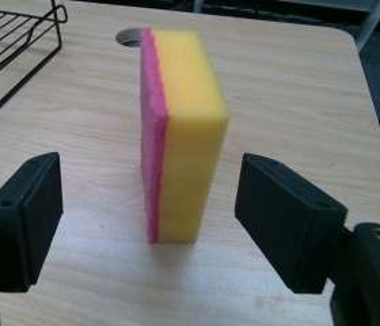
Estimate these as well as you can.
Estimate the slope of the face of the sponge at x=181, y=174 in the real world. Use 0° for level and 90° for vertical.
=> 89 deg
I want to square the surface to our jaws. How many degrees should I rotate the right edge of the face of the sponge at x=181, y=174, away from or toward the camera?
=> turn it 1 deg away from the camera
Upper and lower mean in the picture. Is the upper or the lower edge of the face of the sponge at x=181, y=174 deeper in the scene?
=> lower
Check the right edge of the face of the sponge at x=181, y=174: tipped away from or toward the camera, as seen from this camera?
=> away
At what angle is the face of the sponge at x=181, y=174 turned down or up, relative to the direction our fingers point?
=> 31 deg down
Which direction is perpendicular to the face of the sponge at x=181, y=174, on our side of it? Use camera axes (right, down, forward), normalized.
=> x=0.12, y=0.75, z=-0.65
